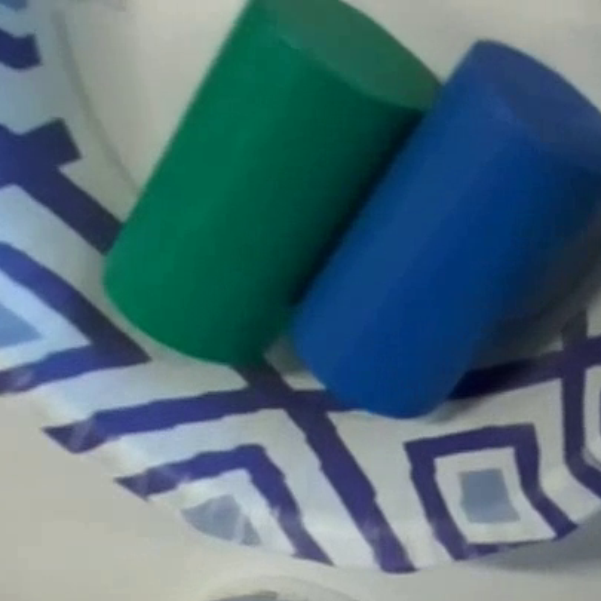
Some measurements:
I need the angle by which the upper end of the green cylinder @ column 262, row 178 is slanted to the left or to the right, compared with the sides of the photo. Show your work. Ends: upper column 365, row 14; lower column 158, row 341
Result: To the right by 32°.
